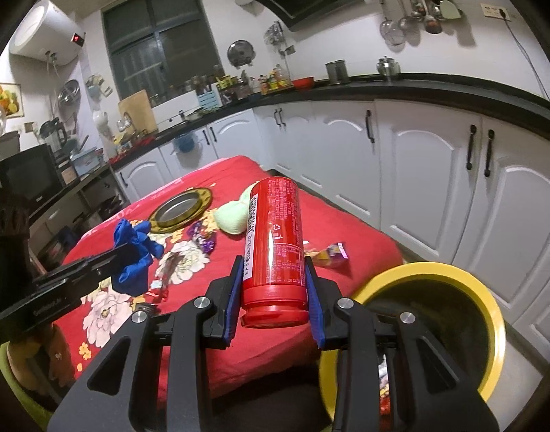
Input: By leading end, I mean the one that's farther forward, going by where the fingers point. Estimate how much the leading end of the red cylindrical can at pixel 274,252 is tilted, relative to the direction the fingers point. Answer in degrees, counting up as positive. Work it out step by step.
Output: Ends: upper 274,177; lower 274,327
Axis, lower to upper (right, down, forward): x=0.00, y=-0.79, z=0.61
Fingers: x=-0.01, y=-0.28, z=0.96
Result: 36
